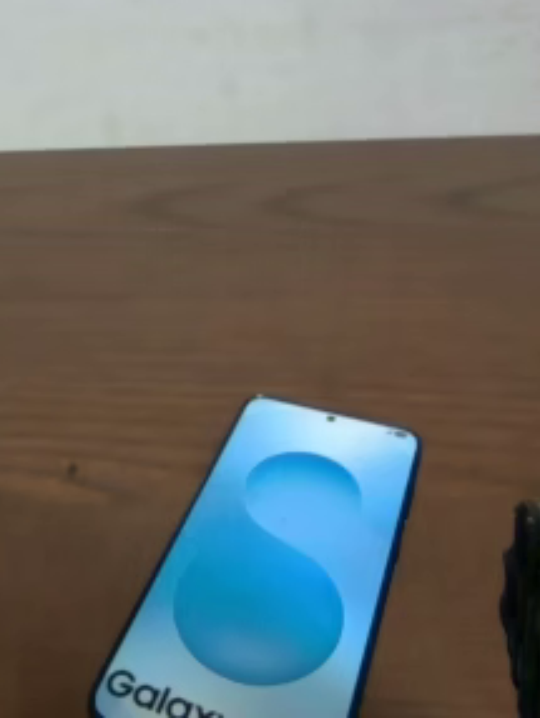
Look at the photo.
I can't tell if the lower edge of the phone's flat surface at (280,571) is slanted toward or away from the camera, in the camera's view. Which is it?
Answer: Toward.
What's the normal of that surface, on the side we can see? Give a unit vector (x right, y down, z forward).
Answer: x=0.02, y=-0.80, z=-0.61
